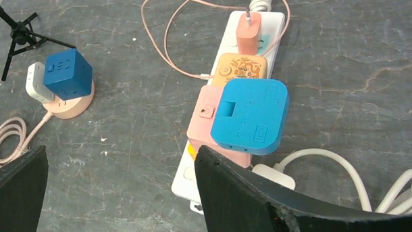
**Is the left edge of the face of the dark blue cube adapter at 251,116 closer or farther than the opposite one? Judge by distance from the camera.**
farther

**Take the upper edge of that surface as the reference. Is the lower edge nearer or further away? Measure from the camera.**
nearer

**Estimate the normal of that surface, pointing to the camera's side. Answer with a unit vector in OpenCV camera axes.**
(-0.28, -0.44, -0.85)

